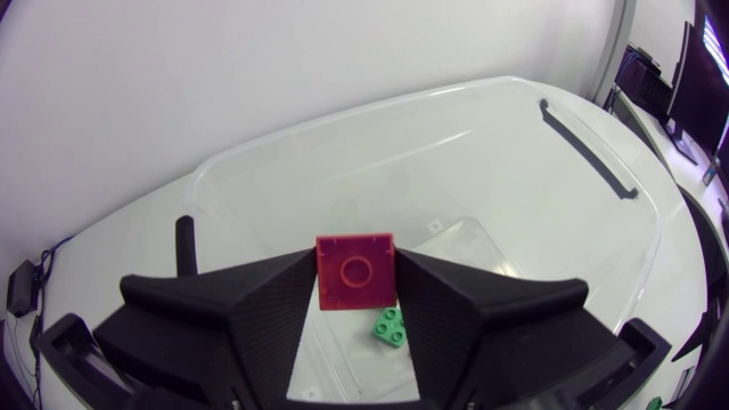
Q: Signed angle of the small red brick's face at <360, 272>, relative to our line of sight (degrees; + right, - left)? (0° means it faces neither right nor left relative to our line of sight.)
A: 2
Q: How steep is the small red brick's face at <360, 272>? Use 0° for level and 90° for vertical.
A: 33 degrees.
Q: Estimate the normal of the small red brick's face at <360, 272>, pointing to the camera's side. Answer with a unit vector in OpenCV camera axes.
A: (0.05, -0.06, -1.00)
